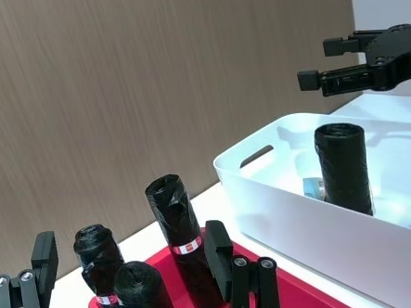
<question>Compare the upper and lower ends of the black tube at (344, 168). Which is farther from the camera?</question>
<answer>lower</answer>
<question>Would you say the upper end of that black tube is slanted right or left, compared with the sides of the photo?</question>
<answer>left</answer>
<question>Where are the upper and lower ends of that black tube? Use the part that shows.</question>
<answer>(337, 122) and (351, 215)</answer>
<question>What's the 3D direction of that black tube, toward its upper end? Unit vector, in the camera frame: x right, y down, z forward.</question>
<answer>(-0.23, -0.87, -0.44)</answer>
